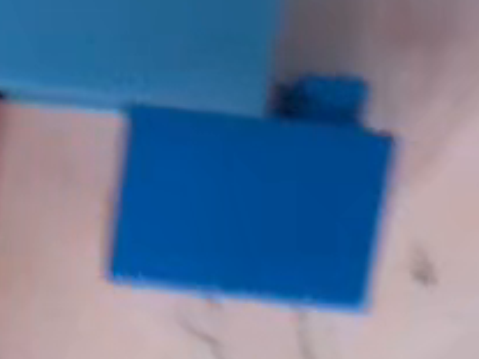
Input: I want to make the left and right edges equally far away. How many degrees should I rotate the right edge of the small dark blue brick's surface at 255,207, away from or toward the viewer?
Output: Turn it toward the viewer by 5 degrees.
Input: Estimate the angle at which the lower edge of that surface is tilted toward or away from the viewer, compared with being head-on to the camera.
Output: 0 degrees.
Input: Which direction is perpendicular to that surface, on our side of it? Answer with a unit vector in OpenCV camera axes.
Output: (0.08, -0.01, -1.00)
